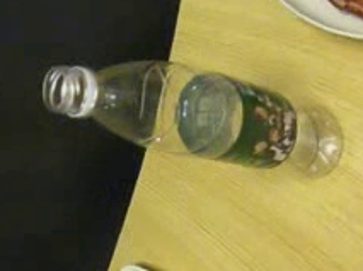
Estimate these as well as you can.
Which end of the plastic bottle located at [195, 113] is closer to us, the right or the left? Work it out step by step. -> Ends: right [340, 153]; left [44, 89]
Axis, left to right (right, down, forward): (0.86, 0.14, 0.49)
Result: left
